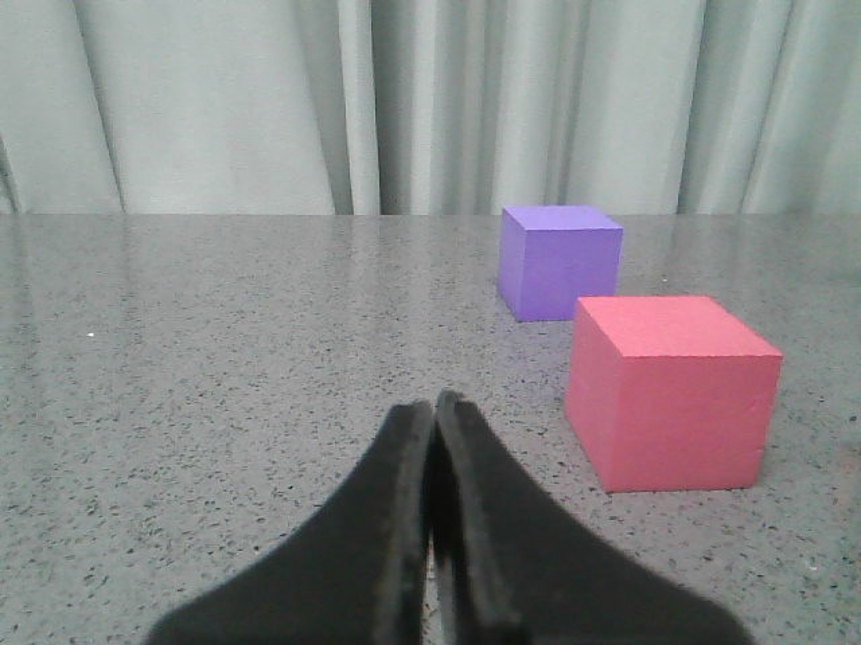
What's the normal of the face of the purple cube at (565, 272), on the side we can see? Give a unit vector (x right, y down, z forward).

[0.10, 0.40, -0.91]

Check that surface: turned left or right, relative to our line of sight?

Right.

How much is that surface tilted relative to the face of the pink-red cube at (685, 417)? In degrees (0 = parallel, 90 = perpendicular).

3 degrees.

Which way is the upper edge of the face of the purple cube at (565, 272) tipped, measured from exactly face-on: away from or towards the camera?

Towards.

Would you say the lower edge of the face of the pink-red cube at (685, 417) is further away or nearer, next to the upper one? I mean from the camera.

Further away.

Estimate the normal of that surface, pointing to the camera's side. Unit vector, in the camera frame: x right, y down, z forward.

[0.05, 0.40, -0.91]

